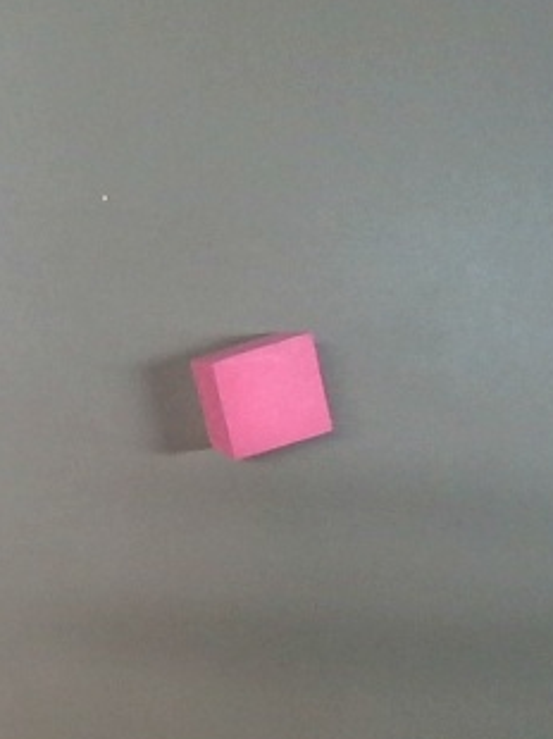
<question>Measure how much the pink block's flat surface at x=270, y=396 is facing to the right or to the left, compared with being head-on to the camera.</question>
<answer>16 degrees right</answer>
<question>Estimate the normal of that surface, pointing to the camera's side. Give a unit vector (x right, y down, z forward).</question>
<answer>x=0.28, y=0.03, z=-0.96</answer>
